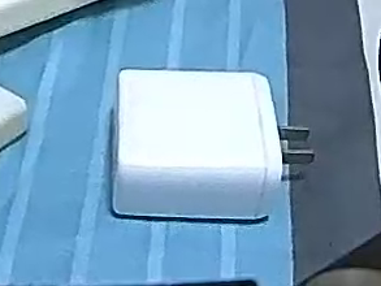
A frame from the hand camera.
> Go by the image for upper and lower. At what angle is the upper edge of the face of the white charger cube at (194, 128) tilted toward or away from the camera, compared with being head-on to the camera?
41° away.
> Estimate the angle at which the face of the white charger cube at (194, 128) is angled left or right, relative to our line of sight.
9° right.
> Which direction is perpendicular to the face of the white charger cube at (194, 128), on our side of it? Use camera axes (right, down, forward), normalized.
[0.12, -0.64, -0.76]
